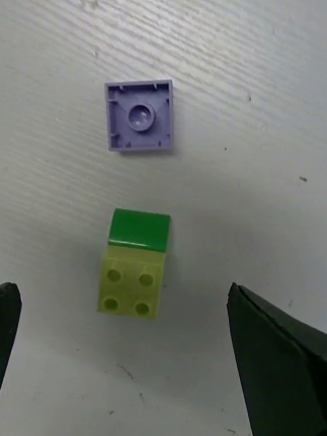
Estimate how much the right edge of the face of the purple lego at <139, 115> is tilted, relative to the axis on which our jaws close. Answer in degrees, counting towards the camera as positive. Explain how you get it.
Normal (right, down, forward): x=-0.07, y=0.28, z=-0.96
Line between the fingertips: x=1.00, y=0.01, z=0.06
Result: 7
